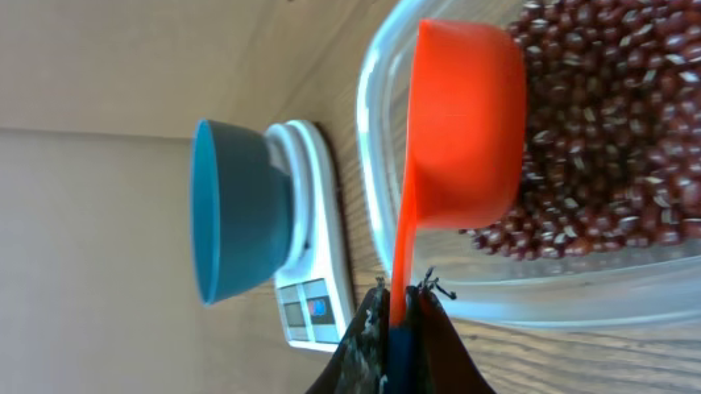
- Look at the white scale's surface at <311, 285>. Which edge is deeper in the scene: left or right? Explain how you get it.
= Normal (right, down, forward): (-0.88, 0.13, -0.46)
Result: the left edge
